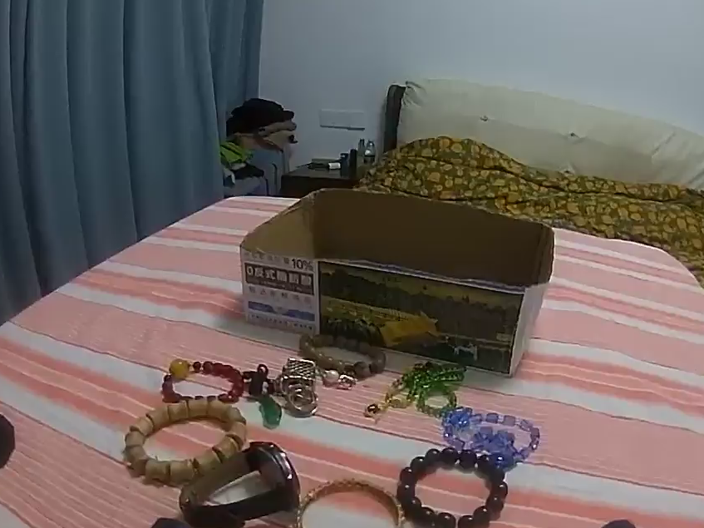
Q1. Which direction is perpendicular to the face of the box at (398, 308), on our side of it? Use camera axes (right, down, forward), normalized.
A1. [-0.36, 0.35, -0.87]

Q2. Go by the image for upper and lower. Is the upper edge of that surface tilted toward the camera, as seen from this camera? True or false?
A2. true

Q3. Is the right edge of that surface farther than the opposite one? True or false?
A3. false

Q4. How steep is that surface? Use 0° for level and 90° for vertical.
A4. 89°

